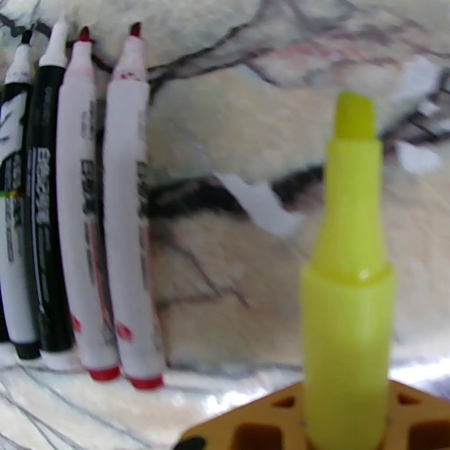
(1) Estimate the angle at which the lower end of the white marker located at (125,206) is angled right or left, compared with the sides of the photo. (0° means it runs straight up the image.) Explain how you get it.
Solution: Ends: lower (149,389); upper (137,23)
Result: Right by 2°
